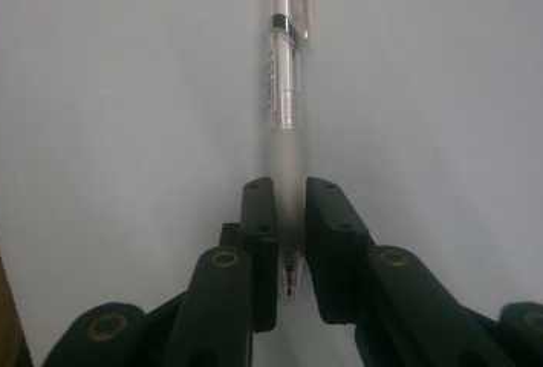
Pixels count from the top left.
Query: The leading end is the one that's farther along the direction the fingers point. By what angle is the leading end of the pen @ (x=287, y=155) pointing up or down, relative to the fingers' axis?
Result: up by 56 degrees
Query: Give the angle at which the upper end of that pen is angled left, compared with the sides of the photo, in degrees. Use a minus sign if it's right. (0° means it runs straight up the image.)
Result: 3
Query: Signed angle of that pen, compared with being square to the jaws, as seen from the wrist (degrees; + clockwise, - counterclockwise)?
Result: -1
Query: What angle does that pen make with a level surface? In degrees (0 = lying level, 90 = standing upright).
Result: 4 degrees
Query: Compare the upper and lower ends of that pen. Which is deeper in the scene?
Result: upper
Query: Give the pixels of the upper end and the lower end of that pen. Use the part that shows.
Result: (x=279, y=0) and (x=294, y=302)
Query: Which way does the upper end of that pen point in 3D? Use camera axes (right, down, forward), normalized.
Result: x=-0.03, y=-0.96, z=0.27
